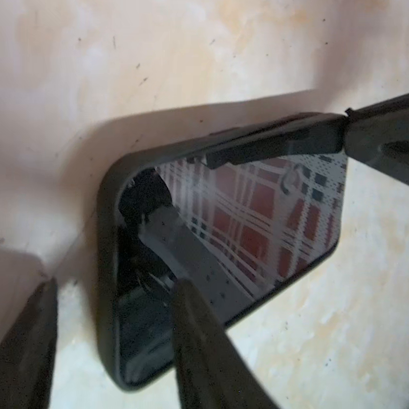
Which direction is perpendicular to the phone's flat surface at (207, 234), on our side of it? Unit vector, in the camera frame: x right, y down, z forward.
(0.75, 0.25, -0.61)

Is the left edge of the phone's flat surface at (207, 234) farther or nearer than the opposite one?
Nearer.

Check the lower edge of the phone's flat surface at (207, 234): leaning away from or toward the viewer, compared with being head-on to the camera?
Away.

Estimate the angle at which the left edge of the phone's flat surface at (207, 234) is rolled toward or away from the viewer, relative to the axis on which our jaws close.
33 degrees toward.

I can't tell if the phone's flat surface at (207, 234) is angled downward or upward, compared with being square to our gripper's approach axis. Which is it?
Up.

